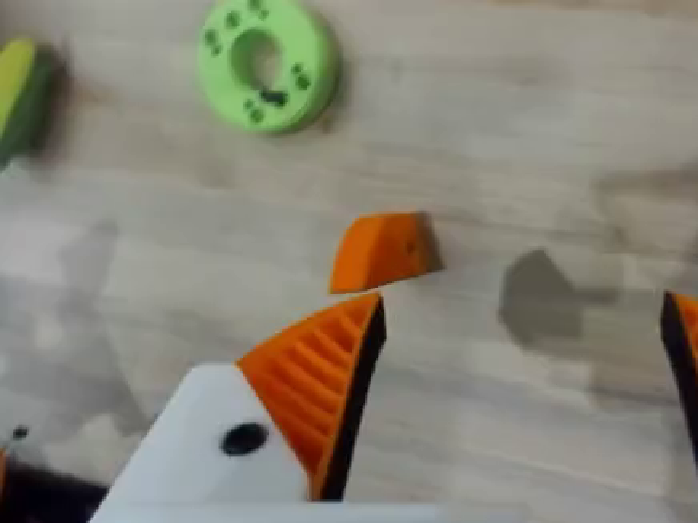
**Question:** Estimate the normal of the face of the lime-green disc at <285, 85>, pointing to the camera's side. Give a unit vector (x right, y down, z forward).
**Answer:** [-0.46, 0.07, -0.88]

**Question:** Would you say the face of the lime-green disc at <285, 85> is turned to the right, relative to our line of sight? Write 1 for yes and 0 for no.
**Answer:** 0

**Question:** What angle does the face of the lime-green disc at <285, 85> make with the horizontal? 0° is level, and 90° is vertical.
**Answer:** 1 deg

